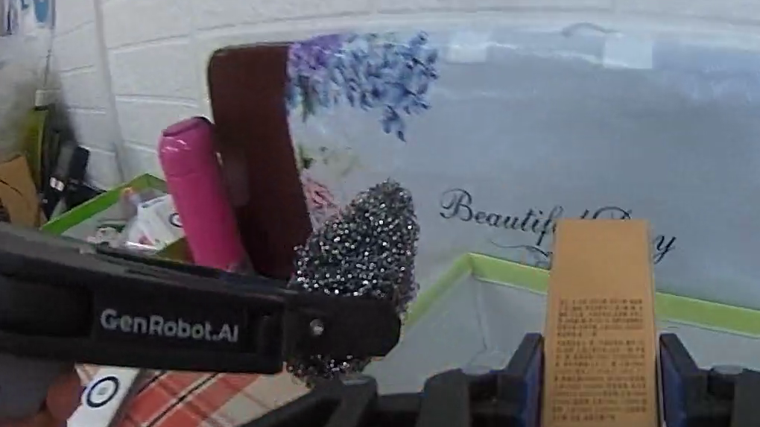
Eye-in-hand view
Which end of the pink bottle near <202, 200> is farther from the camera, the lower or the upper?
lower
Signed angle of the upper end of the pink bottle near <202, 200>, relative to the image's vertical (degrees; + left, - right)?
16
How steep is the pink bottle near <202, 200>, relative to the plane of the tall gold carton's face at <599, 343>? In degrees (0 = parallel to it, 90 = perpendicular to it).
73°
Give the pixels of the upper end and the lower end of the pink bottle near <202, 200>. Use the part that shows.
<183, 120> and <226, 277>
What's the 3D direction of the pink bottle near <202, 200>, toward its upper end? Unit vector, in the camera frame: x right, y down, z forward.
x=-0.16, y=-0.89, z=-0.43
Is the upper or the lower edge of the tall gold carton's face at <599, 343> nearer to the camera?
lower
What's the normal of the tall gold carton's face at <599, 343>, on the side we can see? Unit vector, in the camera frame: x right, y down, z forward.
x=-0.29, y=-0.72, z=-0.64
